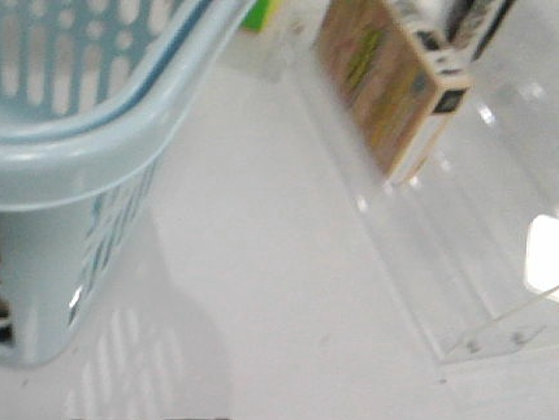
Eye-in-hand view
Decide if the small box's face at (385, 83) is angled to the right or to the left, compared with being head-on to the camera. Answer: To the left.
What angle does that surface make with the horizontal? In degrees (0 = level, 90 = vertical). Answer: 90 degrees.
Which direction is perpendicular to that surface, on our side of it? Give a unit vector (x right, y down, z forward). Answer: (-0.91, 0.07, -0.41)
